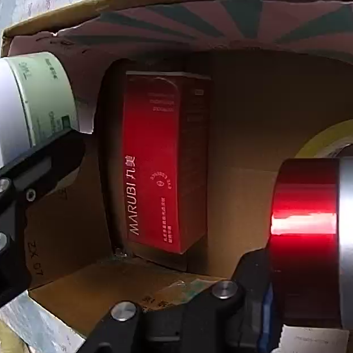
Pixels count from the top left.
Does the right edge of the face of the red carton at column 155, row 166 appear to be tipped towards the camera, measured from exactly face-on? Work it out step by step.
Normal (right, down, forward): x=-0.54, y=0.20, z=-0.82
Result: Yes.
